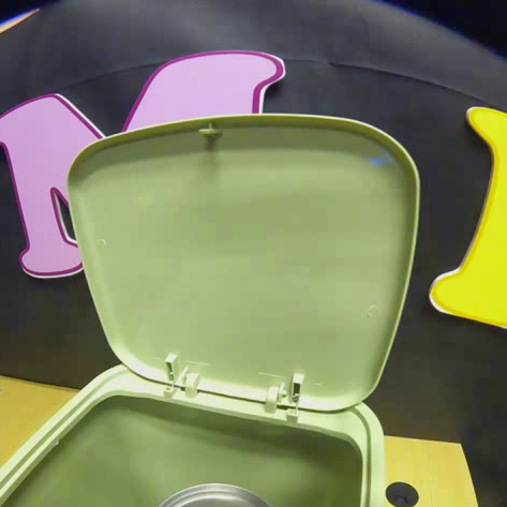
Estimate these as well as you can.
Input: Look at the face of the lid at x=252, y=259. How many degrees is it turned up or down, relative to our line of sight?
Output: 17 degrees down
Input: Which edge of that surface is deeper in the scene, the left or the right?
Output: Left
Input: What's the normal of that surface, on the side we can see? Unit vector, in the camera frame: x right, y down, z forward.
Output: [-0.27, 0.26, -0.93]
